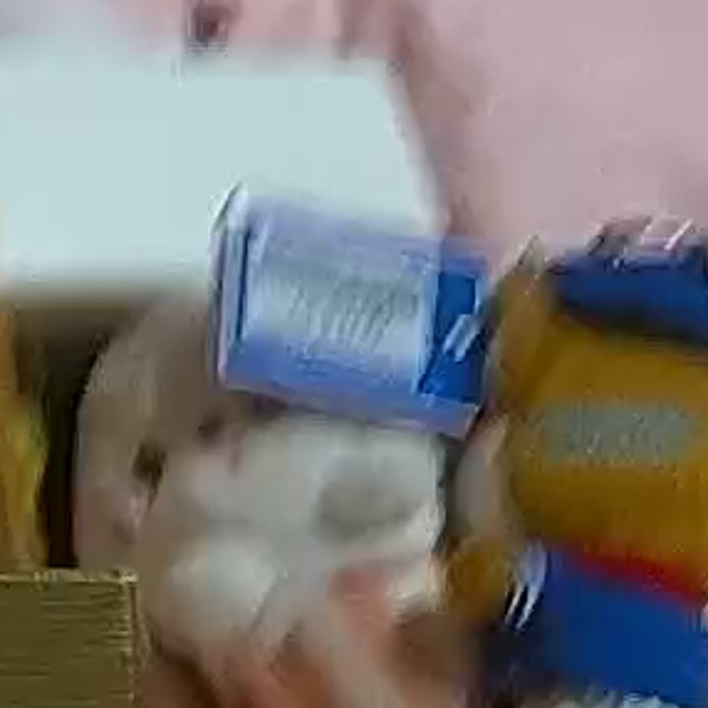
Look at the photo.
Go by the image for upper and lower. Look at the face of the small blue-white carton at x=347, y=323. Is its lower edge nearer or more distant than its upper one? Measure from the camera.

Nearer.

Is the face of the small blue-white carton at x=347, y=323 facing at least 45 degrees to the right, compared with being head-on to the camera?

No.

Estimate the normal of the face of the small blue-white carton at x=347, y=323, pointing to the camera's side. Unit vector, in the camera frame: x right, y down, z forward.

(0.40, -0.31, -0.86)

